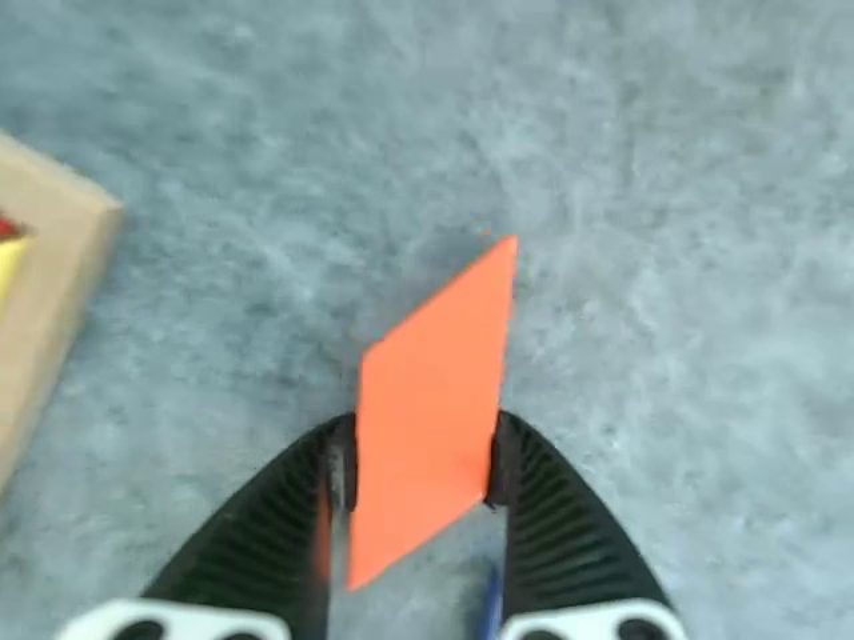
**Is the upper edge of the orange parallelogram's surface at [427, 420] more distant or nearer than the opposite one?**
nearer

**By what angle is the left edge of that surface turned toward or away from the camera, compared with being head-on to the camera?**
2 deg toward the camera

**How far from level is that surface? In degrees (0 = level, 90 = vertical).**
3 deg

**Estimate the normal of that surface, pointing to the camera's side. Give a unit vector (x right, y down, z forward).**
[0.03, 0.30, -0.95]

